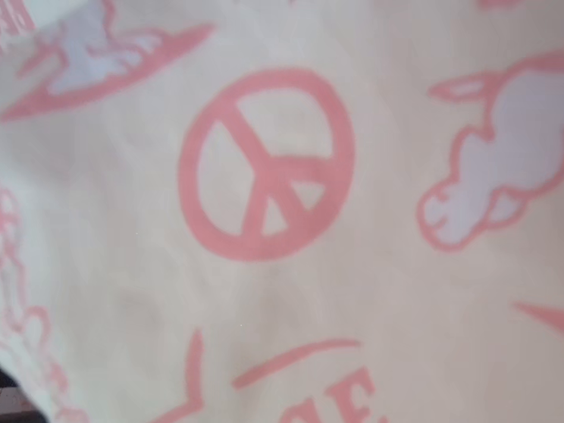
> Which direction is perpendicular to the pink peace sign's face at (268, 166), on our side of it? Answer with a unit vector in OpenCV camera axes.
[-0.32, -0.38, -0.87]
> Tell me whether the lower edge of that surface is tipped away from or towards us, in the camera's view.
towards us
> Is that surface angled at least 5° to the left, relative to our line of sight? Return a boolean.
true
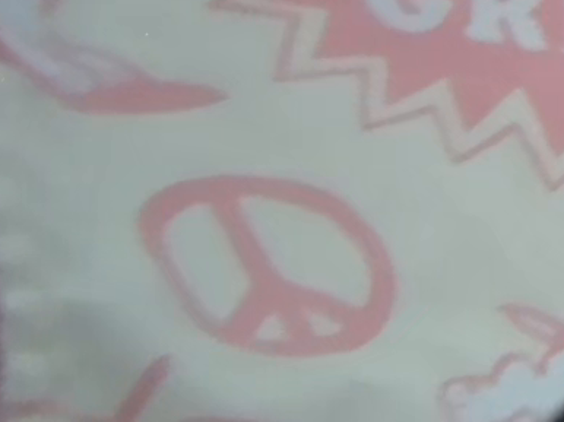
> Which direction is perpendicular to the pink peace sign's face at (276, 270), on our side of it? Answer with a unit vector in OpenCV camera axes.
[-0.57, 0.69, -0.45]
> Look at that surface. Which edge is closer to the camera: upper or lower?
the upper edge
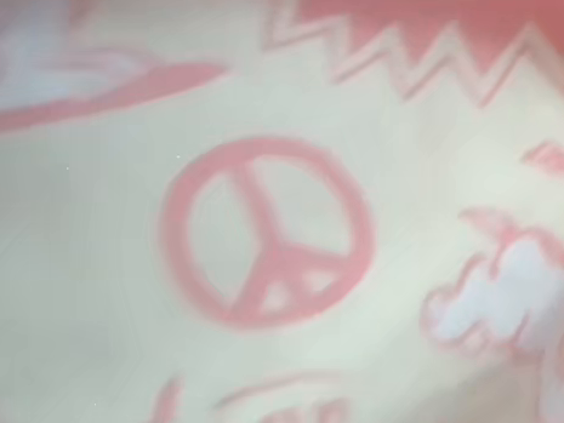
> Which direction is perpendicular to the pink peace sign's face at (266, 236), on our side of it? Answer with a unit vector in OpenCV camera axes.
[-0.43, 0.41, -0.80]
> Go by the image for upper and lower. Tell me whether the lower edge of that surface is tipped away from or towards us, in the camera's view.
away from us
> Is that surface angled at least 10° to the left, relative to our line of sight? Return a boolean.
true
